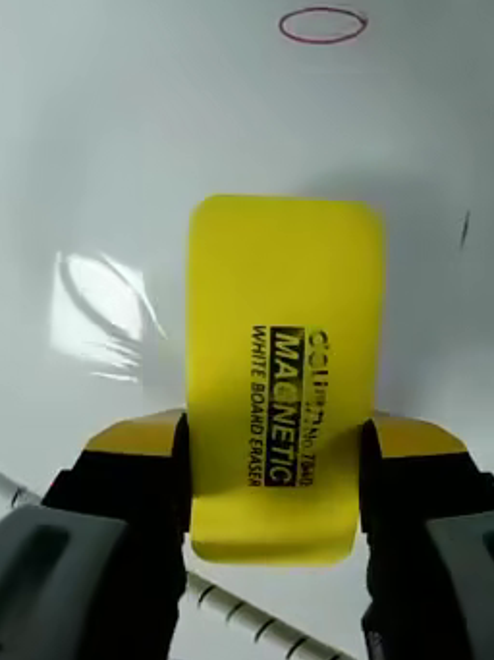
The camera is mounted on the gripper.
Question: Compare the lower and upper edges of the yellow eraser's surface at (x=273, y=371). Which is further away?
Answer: the lower edge

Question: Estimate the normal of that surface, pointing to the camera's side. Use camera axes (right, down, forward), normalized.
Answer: [-0.01, 0.12, -0.99]

